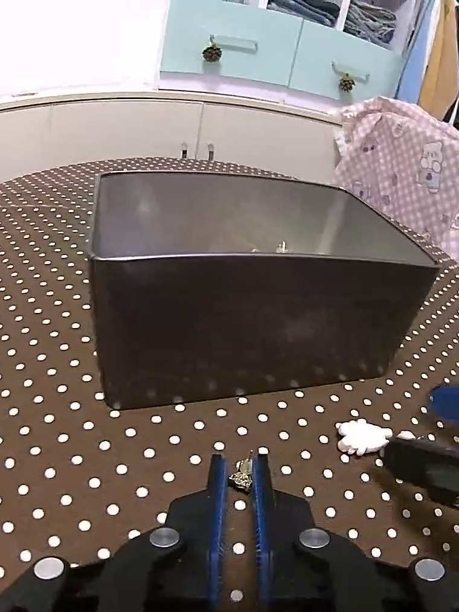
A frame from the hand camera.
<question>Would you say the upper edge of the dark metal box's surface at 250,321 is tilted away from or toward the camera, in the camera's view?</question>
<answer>Toward</answer>
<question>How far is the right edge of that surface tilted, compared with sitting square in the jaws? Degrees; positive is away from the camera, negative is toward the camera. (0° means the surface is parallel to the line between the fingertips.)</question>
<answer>17</answer>
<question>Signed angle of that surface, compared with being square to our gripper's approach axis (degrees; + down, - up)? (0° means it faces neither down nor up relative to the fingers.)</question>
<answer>33</answer>
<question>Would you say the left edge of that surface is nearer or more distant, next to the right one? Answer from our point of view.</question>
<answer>Nearer</answer>
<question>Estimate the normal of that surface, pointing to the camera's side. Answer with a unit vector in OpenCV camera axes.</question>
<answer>[0.27, 0.59, -0.76]</answer>
